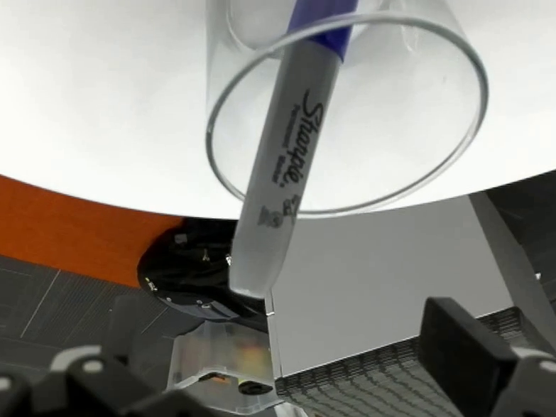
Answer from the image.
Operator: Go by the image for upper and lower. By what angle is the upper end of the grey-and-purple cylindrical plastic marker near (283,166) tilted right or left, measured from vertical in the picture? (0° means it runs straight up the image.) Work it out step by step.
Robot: Ends: upper (323,21); lower (247,295)
Result: right by 15 degrees
